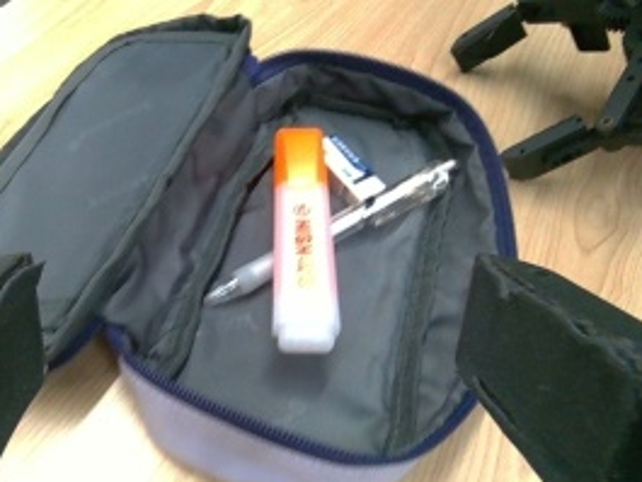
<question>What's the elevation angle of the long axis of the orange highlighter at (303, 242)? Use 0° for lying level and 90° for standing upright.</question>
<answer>3°</answer>
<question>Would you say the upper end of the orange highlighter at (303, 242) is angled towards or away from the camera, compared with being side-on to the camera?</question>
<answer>Away</answer>
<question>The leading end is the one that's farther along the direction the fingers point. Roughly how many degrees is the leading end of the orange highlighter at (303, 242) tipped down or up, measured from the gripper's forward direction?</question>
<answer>Up by 38°</answer>
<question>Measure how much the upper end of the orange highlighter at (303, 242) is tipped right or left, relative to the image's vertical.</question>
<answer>Left by 3°</answer>
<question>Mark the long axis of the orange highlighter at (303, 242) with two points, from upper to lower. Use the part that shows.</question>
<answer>(296, 128) and (309, 352)</answer>
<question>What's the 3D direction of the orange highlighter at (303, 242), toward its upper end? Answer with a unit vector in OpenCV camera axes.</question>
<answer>[-0.07, -0.76, 0.64]</answer>
